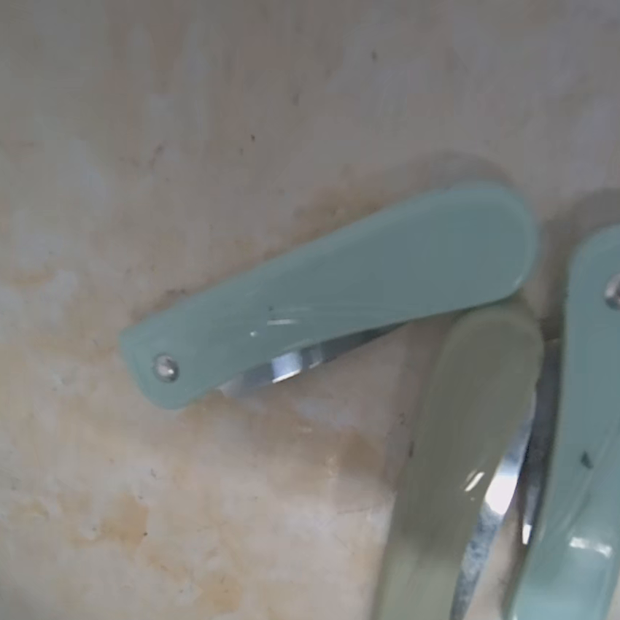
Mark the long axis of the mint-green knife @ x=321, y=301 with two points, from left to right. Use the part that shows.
x=133, y=381 and x=533, y=212
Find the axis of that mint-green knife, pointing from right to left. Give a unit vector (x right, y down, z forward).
(-0.90, 0.34, 0.26)
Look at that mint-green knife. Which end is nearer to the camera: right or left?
the right end
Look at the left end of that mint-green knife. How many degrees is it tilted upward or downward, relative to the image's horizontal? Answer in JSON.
{"direction": "down", "degrees": 23}
